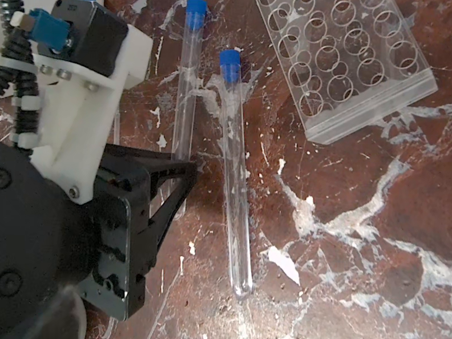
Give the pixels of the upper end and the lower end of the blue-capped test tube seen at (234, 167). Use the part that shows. (229, 49) and (240, 298)
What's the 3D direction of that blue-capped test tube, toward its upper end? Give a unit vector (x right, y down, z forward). [-0.06, -1.00, 0.04]
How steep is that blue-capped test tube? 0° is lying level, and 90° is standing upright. 0 degrees
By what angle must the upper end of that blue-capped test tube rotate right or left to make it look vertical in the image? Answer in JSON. {"turn": "right", "degrees": 3}
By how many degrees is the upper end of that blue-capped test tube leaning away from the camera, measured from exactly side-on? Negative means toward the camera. 3
